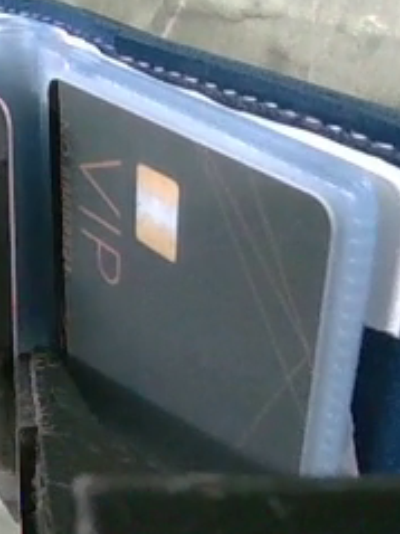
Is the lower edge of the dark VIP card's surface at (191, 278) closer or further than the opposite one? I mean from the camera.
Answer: Further
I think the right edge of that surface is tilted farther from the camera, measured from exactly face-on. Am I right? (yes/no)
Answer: No
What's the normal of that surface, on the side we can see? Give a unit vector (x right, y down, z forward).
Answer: x=-0.75, y=0.30, z=-0.59
